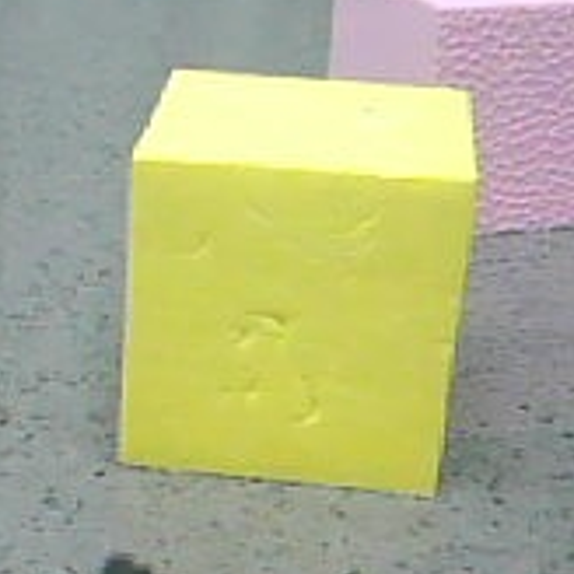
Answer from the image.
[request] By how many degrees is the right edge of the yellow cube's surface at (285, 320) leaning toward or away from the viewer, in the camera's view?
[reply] Toward the viewer by 4 degrees
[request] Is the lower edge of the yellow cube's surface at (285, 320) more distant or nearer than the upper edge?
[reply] More distant
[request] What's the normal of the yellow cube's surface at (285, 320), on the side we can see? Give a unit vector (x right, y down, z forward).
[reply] x=-0.07, y=0.37, z=-0.93
